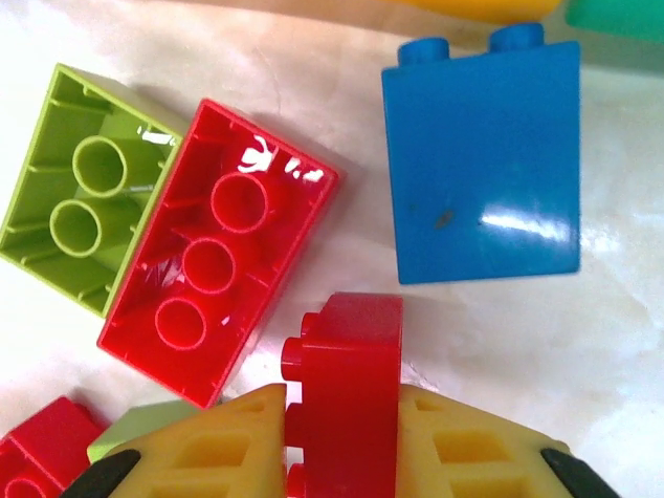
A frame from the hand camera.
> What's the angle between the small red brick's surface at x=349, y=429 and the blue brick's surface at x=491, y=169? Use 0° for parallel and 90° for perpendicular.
2 deg
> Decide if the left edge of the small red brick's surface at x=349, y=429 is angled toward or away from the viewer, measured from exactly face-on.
away
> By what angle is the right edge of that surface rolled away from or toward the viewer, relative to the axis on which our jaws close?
9 deg toward
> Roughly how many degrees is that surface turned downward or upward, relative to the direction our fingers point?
14 deg up
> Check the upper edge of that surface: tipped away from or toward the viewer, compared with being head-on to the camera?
toward
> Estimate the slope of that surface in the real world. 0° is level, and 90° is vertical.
1 deg
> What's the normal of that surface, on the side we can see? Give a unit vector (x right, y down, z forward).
x=-0.16, y=0.20, z=-0.97
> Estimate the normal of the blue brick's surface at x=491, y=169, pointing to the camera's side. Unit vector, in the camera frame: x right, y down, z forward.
x=-0.16, y=0.16, z=-0.97
